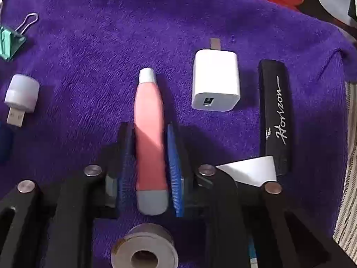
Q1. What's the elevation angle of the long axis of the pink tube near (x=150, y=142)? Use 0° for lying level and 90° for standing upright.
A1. 0°

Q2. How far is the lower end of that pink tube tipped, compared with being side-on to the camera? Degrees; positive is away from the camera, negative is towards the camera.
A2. -14

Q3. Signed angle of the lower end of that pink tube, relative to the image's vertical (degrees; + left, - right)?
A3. -3

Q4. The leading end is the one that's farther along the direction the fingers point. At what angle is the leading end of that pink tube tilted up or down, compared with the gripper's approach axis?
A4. up by 45°

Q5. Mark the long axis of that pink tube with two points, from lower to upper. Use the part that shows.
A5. (x=154, y=215) and (x=146, y=68)

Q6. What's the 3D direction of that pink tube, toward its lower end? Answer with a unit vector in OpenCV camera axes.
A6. x=0.10, y=0.97, z=-0.24

